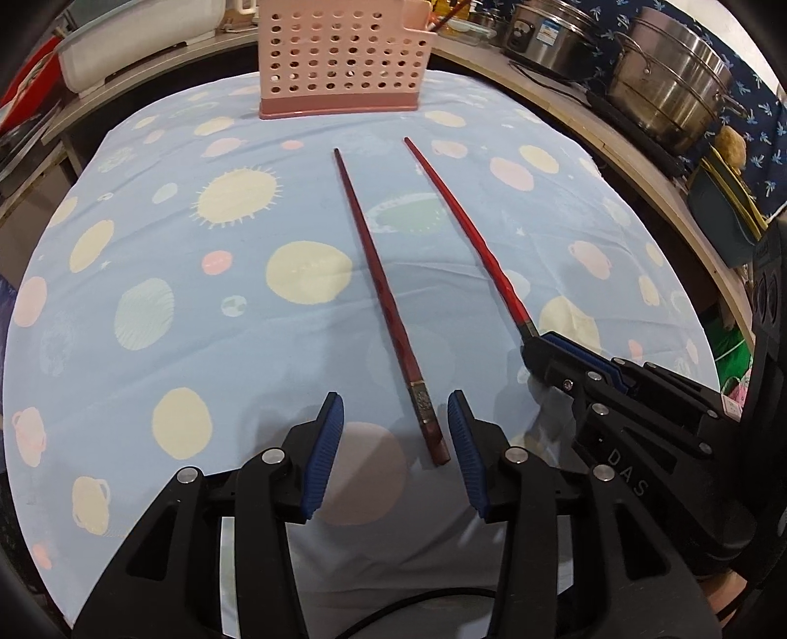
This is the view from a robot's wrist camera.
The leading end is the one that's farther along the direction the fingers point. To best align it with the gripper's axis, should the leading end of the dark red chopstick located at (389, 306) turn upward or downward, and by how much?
turn it 48 degrees downward

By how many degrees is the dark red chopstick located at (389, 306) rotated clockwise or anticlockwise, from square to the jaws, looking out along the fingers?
22 degrees anticlockwise

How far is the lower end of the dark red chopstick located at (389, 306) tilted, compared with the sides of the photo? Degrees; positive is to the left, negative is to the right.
-19

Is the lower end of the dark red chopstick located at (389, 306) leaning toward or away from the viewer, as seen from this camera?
toward the viewer

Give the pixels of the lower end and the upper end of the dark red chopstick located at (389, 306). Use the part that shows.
(443, 464) and (335, 148)

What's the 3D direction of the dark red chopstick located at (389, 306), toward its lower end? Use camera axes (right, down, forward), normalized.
[0.29, 0.85, -0.43]

